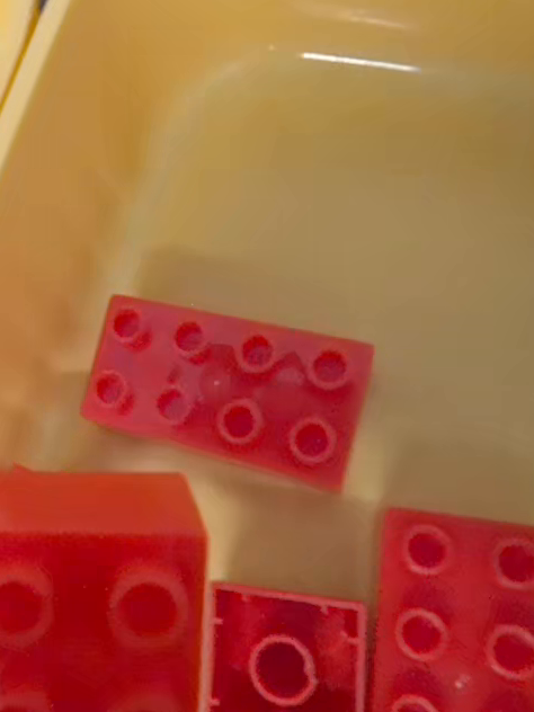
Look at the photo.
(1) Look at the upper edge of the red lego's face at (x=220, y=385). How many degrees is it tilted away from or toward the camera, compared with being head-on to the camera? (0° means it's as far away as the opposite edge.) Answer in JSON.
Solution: {"direction": "away", "degrees": 9}
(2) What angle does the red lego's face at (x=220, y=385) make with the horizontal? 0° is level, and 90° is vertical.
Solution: 3 deg
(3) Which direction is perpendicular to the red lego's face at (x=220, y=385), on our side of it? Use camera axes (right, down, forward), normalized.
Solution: (-0.07, -0.18, -0.98)
